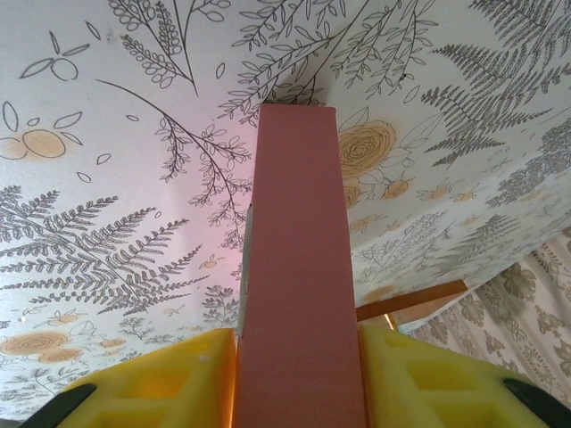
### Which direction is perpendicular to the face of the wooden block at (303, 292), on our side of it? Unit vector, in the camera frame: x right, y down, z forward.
[0.11, -0.56, -0.82]

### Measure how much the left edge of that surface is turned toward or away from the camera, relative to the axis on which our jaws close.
8° toward

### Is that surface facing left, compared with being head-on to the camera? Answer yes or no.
no

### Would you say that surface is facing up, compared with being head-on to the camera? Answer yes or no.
yes

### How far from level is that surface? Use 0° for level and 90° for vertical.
90°

